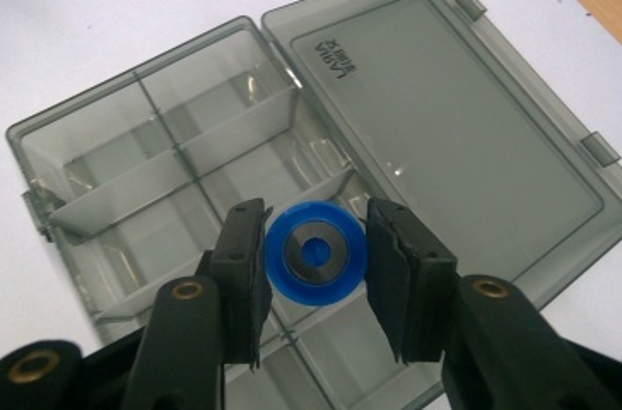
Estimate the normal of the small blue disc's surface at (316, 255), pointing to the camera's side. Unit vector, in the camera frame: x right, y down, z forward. x=0.10, y=-0.03, z=-0.99
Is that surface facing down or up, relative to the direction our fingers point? Up.
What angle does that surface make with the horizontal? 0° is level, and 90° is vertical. 13 degrees.
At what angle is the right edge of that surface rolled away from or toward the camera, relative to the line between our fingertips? Away by 1 degree.
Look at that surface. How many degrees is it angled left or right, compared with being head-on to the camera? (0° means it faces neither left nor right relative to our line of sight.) Right by 7 degrees.
